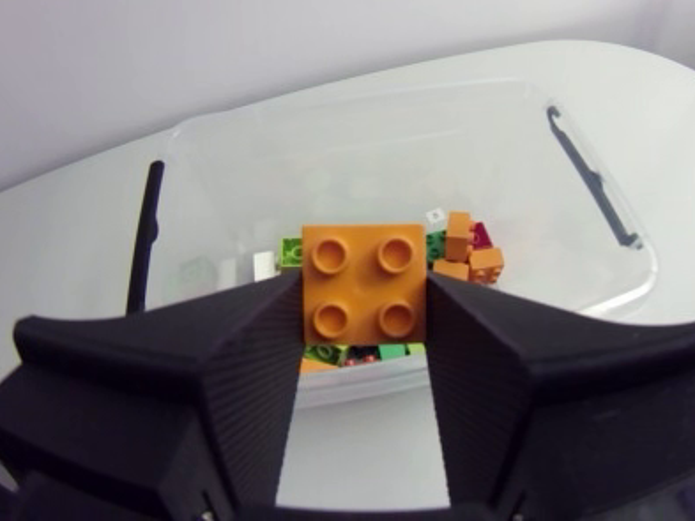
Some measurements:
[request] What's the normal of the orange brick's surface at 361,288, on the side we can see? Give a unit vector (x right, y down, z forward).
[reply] (-0.03, -0.02, -1.00)
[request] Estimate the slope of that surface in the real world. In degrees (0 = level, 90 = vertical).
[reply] 28 degrees
